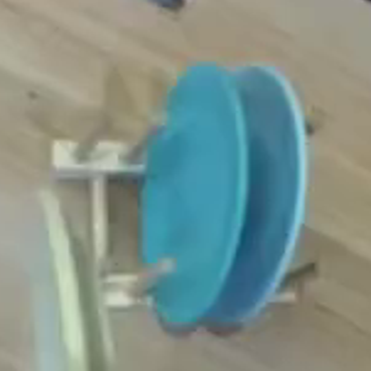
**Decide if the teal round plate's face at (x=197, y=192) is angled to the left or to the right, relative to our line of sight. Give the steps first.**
Normal (right, down, forward): (-0.91, -0.10, -0.40)
Result: To the left

